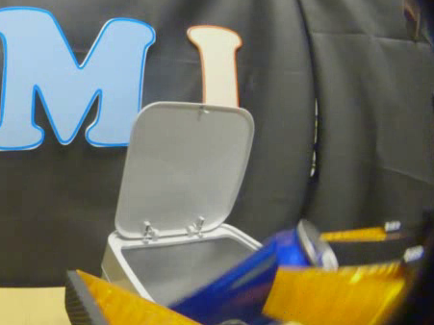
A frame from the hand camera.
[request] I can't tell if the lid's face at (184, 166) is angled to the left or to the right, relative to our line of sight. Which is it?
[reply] To the right
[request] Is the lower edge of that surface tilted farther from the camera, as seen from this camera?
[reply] Yes
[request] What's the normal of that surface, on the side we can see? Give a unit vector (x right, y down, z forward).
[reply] (0.61, 0.27, -0.74)
